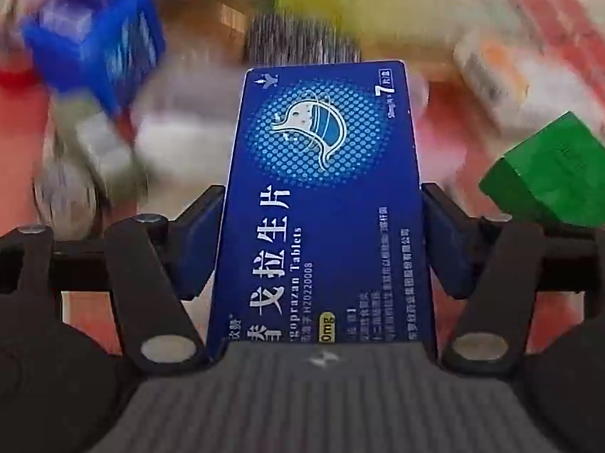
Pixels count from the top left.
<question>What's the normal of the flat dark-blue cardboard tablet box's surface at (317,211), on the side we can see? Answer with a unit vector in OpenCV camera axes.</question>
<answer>x=-0.12, y=-0.51, z=-0.85</answer>
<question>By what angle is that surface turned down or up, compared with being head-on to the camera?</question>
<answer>up by 32 deg</answer>
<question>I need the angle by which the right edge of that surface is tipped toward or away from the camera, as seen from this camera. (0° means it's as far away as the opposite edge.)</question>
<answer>toward the camera by 6 deg</answer>
